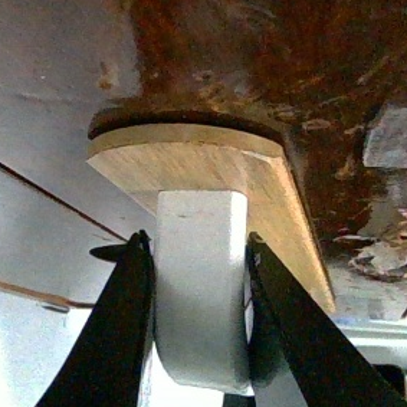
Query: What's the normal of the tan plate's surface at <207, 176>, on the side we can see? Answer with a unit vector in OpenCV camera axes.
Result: x=-0.04, y=0.95, z=-0.30
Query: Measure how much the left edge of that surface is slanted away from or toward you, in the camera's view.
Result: 6 degrees away.
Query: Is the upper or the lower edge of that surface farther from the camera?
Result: Lower.
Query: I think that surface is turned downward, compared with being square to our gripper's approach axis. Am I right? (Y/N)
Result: Y
